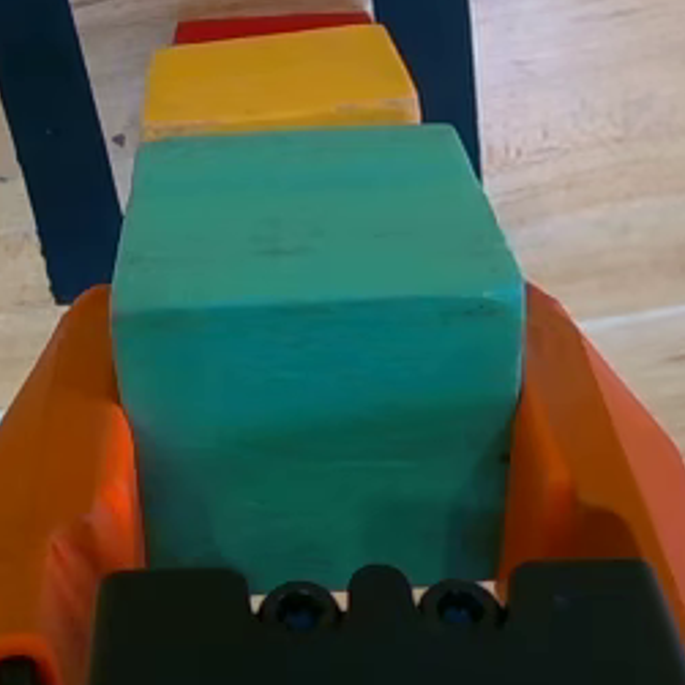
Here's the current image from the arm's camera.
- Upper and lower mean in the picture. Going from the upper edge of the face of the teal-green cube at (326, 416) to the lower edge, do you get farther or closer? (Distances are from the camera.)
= farther
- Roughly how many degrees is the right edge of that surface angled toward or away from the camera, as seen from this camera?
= away by 4°
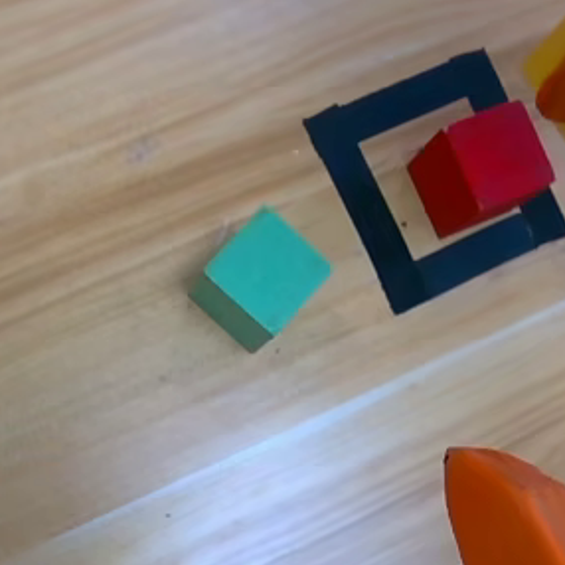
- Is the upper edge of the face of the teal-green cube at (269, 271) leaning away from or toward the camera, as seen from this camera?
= away
